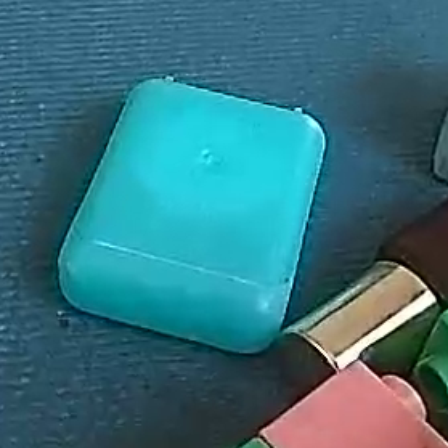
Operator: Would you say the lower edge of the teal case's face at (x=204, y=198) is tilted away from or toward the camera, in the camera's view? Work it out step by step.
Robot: Normal (right, down, forward): x=0.12, y=-0.58, z=-0.80
Result: Toward
